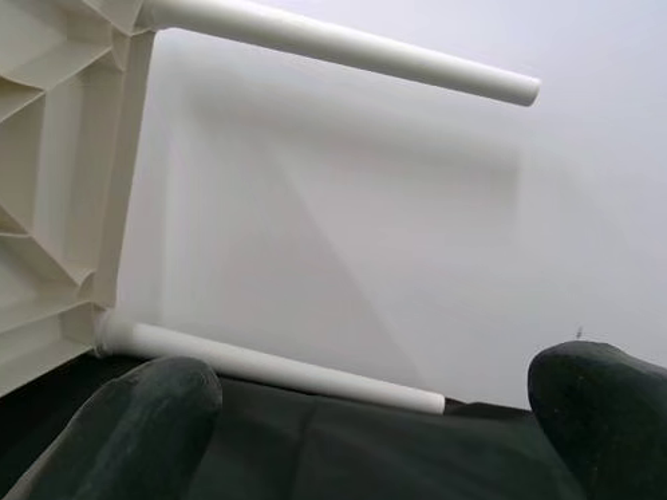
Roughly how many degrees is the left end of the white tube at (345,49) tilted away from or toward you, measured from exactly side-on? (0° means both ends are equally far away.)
4° toward
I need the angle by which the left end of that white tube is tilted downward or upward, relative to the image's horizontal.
12° up
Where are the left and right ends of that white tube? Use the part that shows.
(144,6) and (537,91)
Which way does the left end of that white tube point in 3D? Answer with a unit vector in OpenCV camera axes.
(-0.98, -0.16, -0.11)
